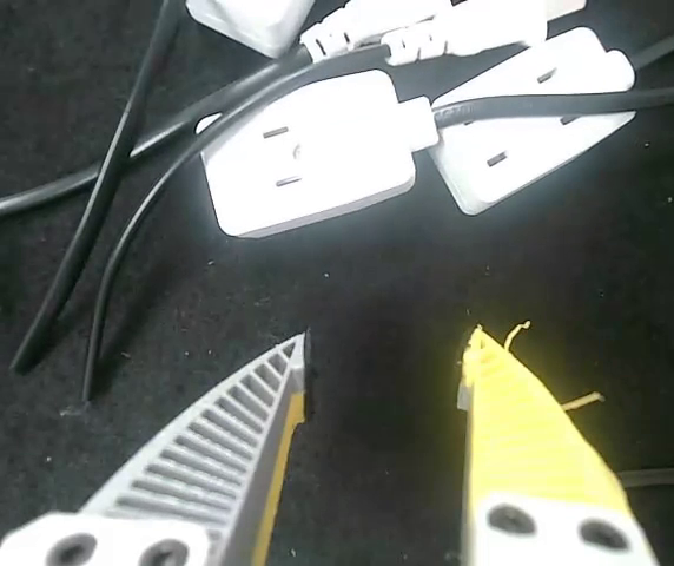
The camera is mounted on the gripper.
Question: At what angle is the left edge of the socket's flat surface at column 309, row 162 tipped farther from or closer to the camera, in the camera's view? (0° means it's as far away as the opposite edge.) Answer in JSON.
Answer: {"direction": "farther", "degrees": 10}

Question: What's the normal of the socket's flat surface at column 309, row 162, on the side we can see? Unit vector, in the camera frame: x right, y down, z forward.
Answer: x=-0.12, y=0.01, z=-0.99

